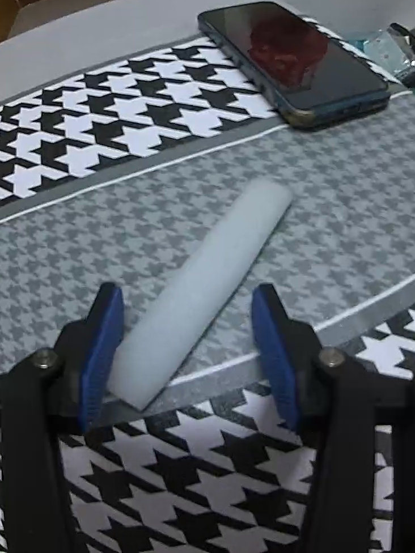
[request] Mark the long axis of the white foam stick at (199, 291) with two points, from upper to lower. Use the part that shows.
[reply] (278, 182) and (115, 395)
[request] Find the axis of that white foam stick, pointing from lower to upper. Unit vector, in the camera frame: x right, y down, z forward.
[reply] [0.58, -0.77, 0.27]
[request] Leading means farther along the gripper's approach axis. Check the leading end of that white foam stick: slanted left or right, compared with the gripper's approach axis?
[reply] right
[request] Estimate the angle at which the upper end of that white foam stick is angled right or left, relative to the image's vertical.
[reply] 38° right
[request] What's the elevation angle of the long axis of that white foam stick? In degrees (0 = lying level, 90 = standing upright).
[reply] 2°
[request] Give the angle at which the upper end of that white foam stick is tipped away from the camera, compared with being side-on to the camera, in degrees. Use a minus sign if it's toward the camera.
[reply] 15
